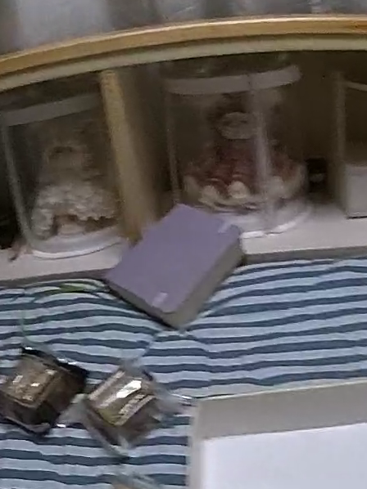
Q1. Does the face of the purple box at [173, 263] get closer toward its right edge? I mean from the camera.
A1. yes

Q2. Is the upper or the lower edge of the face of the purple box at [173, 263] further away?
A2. the upper edge

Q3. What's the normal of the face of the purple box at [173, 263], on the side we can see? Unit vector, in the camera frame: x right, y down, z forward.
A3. (-0.20, -0.66, -0.72)

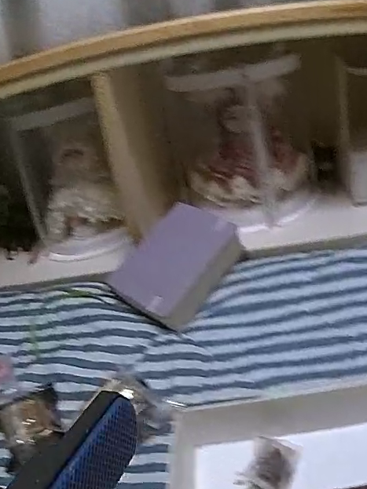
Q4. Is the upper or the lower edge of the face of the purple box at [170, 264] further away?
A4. the upper edge

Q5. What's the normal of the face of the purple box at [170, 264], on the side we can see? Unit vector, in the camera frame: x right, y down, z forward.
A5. (-0.30, -0.63, -0.72)

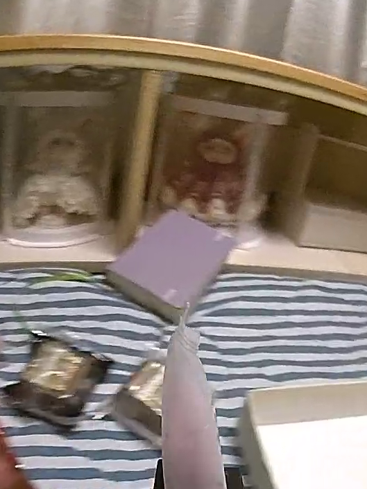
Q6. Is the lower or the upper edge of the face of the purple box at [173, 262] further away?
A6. the upper edge

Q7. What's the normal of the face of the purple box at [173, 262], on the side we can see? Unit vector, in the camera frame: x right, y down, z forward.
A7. (0.13, -0.68, -0.72)

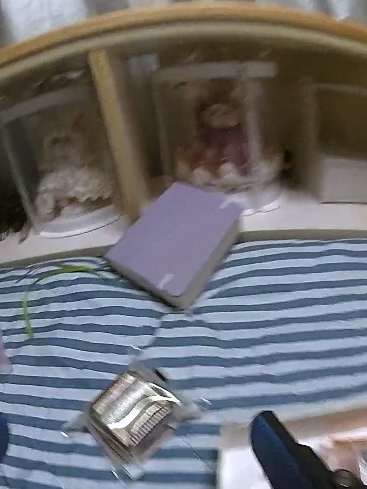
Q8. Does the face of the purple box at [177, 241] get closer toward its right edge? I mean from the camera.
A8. yes

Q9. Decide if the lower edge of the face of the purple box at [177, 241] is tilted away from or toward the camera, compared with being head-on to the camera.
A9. toward the camera

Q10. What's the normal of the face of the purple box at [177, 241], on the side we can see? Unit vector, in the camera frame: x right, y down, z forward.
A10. (-0.12, -0.60, -0.79)

